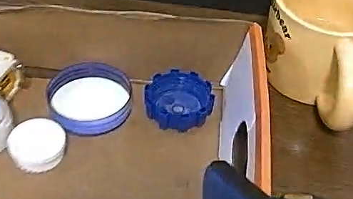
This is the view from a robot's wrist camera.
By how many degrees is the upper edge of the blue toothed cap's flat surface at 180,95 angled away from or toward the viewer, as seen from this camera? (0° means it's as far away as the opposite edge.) away by 40 deg
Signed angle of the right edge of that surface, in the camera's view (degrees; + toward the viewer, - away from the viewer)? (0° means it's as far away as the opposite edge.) -5
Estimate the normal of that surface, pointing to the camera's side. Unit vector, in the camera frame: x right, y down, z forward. x=0.07, y=-0.63, z=-0.77
